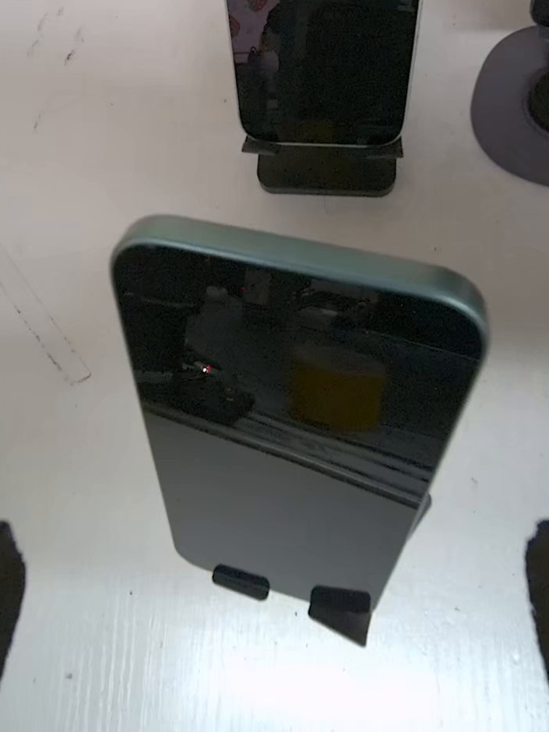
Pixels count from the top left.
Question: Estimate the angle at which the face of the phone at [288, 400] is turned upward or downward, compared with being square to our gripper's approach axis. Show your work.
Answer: Normal (right, down, forward): [-0.23, 0.77, -0.59]
Fingers: [-0.01, -0.62, 0.78]
Result: Down by 14 deg.

